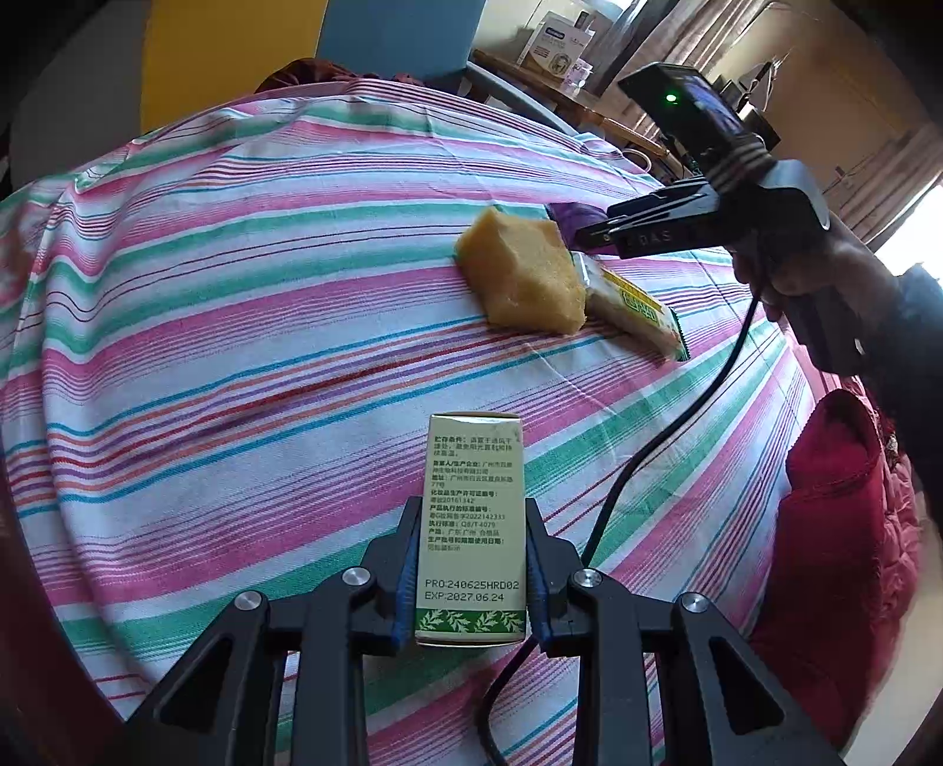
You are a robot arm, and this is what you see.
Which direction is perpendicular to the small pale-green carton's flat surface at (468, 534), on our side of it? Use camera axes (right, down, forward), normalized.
[0.03, -0.59, -0.81]
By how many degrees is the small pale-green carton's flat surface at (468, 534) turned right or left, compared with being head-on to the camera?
Right by 2 degrees.
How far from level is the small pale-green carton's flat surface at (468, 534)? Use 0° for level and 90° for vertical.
20 degrees.
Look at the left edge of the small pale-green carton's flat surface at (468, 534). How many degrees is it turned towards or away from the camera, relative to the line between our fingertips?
Towards by 1 degree.
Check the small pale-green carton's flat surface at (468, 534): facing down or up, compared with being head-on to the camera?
Up.
